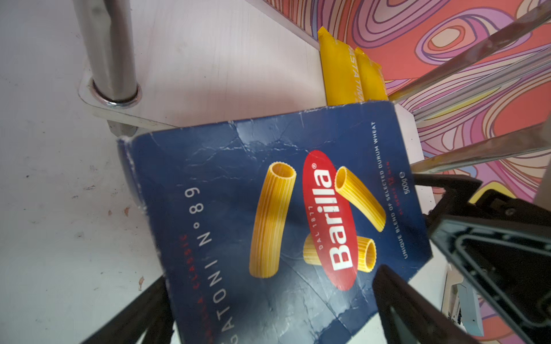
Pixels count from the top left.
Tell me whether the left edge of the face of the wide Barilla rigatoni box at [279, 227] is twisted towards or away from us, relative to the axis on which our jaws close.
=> towards
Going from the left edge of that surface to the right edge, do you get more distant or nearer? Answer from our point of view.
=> more distant
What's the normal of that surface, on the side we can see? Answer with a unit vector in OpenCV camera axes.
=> [0.48, -0.12, -0.87]
